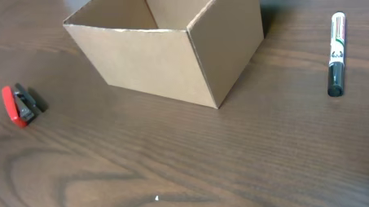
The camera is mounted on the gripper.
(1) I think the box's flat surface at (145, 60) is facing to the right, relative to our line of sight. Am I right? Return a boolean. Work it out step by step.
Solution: Normal (right, down, forward): x=-0.50, y=0.74, z=-0.45
Result: False
